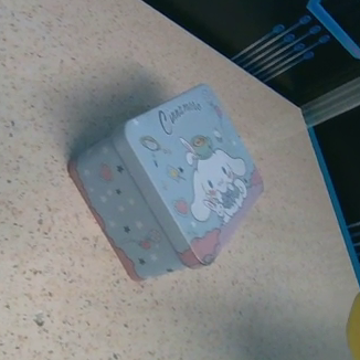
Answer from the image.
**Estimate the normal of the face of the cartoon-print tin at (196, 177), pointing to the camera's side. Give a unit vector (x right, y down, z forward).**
x=0.76, y=-0.34, z=-0.55

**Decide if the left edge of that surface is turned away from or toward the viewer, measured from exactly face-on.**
toward the viewer

